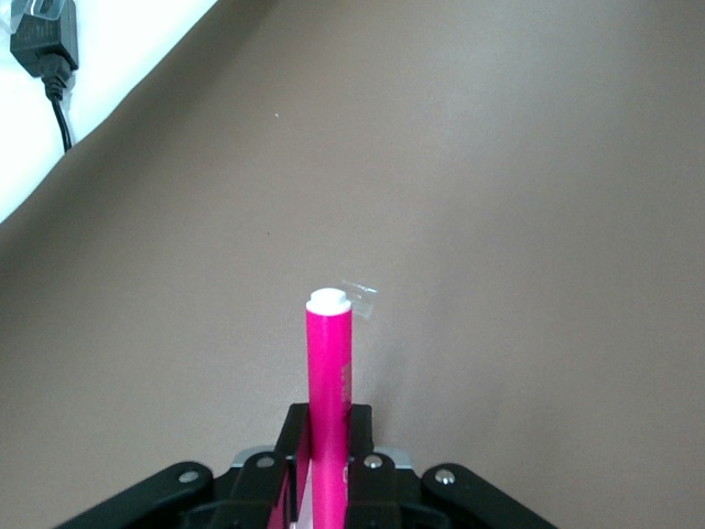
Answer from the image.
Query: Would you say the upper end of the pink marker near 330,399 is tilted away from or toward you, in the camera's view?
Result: Toward me
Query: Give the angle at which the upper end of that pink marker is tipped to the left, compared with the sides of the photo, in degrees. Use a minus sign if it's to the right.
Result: 1
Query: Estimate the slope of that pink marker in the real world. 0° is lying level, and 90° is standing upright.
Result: 37°
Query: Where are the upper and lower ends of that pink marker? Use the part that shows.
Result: 328,288 and 331,528
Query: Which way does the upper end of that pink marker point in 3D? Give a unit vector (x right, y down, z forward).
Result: [0.00, -0.98, -0.18]
